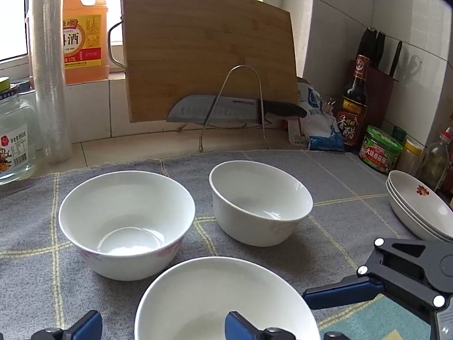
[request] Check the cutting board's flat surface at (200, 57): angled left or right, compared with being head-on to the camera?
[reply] right
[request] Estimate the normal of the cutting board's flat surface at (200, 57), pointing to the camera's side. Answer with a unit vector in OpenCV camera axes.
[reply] [0.58, 0.15, -0.80]
